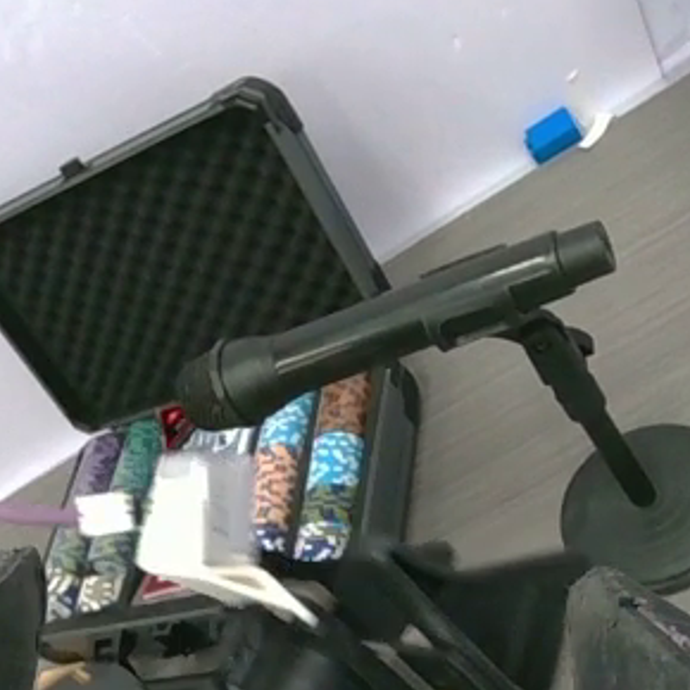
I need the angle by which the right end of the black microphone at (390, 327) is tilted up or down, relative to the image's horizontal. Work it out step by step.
Ends: right (612, 247); left (178, 405)
Result: 20 deg up

